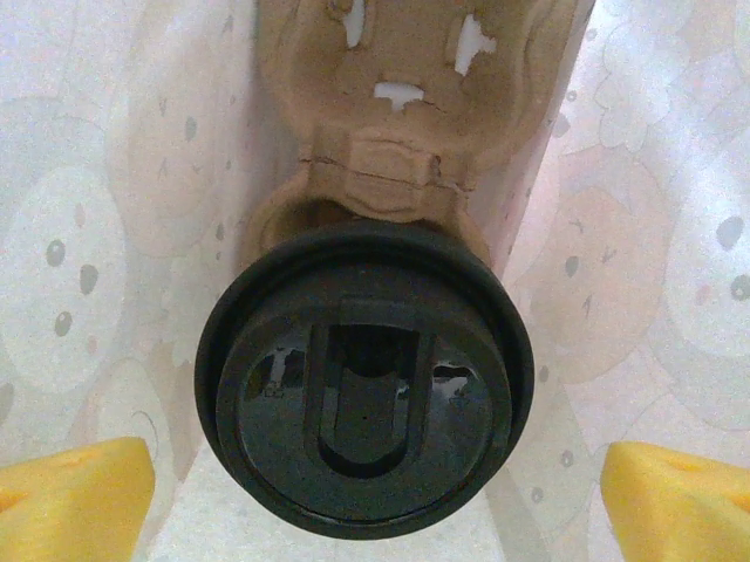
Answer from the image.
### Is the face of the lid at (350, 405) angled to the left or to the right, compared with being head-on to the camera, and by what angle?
6 deg left

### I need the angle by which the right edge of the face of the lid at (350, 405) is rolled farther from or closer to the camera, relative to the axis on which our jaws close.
2 deg closer

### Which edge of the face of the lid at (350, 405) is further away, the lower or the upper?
lower

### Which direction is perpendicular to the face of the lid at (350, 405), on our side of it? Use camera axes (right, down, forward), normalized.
[-0.04, 0.35, -0.93]

